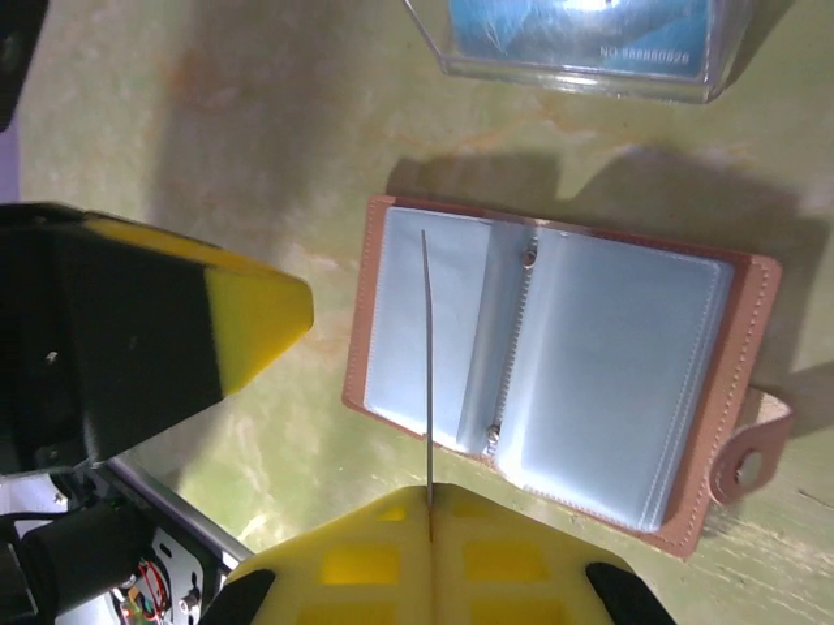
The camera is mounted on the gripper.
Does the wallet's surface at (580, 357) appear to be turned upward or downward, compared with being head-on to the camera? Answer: Down.
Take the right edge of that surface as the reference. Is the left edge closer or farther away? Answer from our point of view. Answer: Farther away.
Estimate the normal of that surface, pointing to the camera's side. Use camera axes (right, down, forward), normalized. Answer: (-0.55, 0.08, -0.83)
